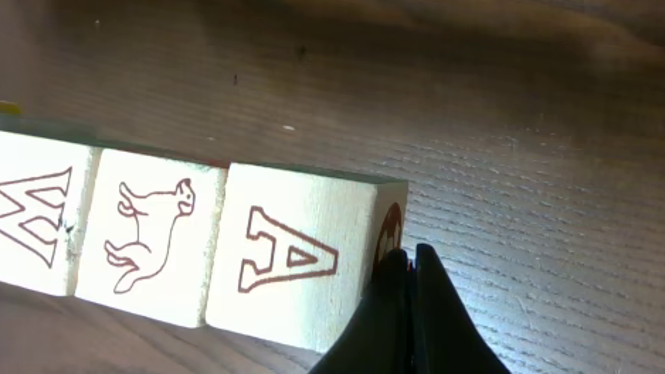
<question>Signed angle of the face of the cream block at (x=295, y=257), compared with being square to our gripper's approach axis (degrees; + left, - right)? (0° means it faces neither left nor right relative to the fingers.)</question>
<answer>16</answer>
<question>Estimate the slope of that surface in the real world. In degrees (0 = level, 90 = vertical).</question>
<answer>6°.</answer>
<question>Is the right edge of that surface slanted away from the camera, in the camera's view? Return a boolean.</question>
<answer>False</answer>
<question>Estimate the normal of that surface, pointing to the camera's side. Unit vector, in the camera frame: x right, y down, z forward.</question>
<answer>(-0.38, 0.05, -0.92)</answer>
